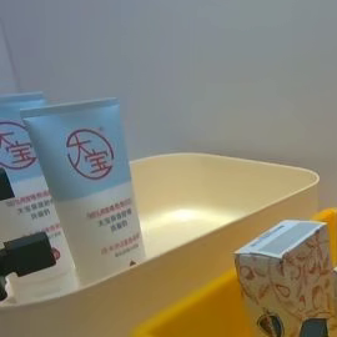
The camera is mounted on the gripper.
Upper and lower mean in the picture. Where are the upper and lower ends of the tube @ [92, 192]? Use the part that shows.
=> [69, 102] and [114, 277]
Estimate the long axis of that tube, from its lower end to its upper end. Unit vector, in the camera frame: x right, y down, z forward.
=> x=-0.15, y=-0.96, z=-0.23
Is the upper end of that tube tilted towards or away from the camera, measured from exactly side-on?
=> towards
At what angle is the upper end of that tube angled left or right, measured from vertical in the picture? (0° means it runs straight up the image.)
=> left by 15°
